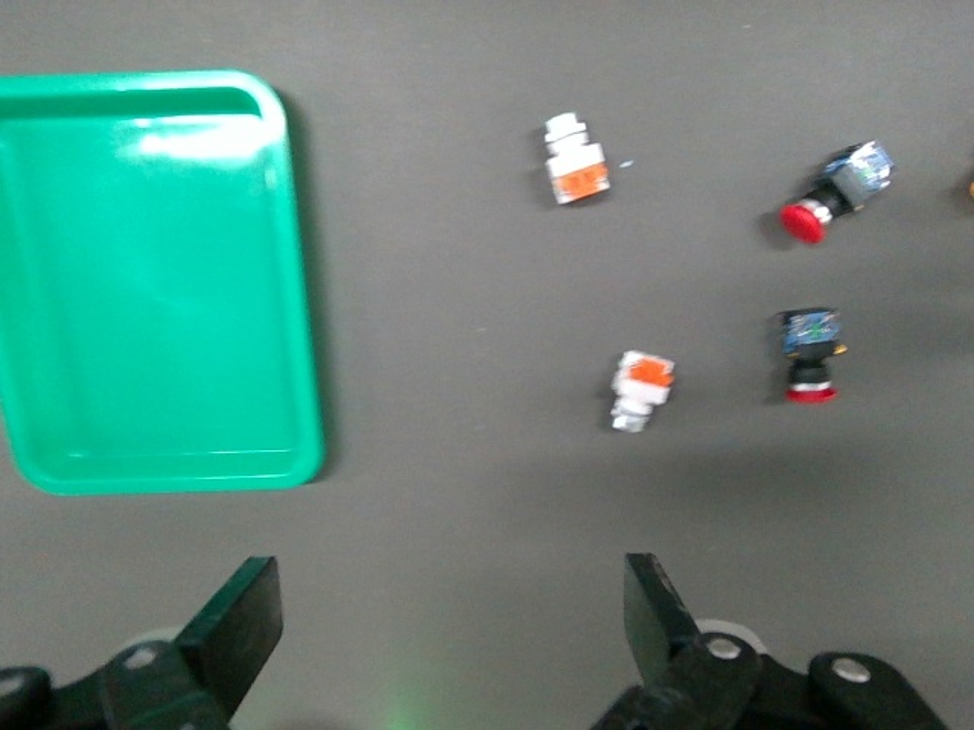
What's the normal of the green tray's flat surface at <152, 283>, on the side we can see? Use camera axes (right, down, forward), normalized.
(-0.01, 0.22, -0.97)
